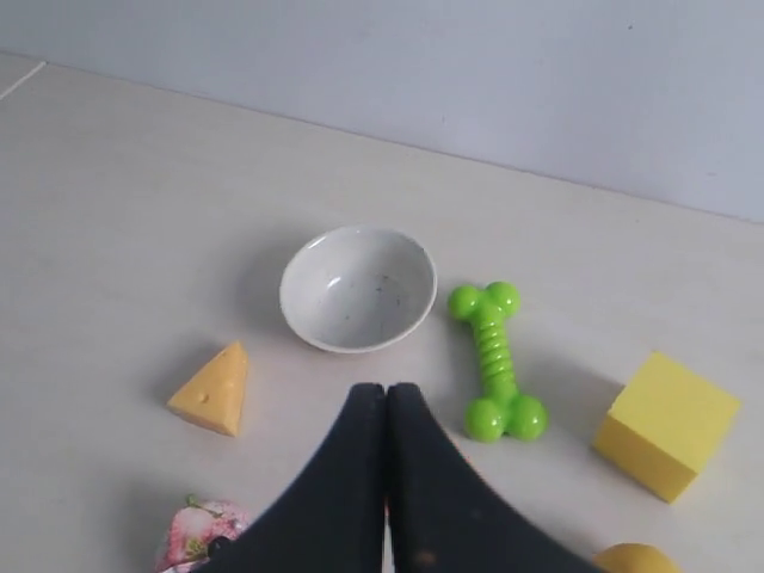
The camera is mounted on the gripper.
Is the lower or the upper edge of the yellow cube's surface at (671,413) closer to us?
the lower edge
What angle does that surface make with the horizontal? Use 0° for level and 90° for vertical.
2 deg
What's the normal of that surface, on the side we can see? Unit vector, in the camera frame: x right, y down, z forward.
(-0.08, -0.61, -0.79)
